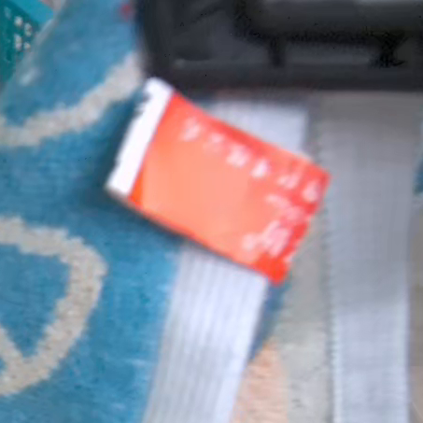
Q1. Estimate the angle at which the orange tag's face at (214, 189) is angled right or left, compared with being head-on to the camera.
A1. 21° right

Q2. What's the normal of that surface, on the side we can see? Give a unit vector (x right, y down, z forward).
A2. [0.36, 0.01, -0.93]

